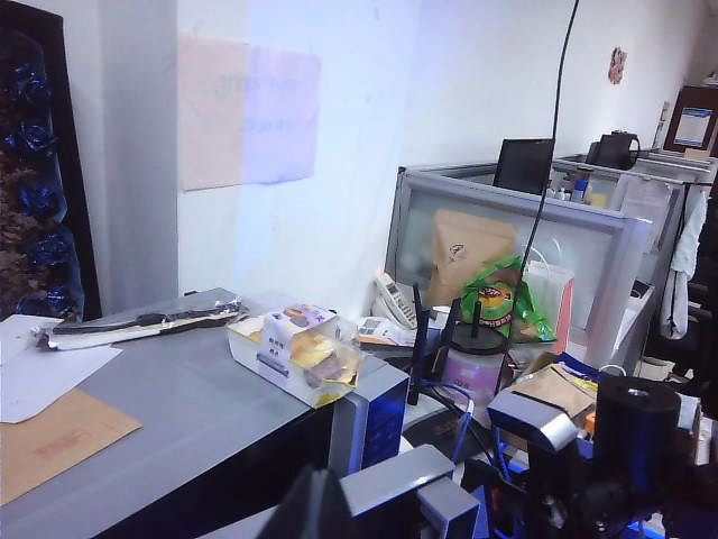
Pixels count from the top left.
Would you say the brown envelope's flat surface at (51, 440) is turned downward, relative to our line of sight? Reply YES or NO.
NO

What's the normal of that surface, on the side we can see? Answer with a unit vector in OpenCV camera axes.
x=0.15, y=-0.93, z=-0.32

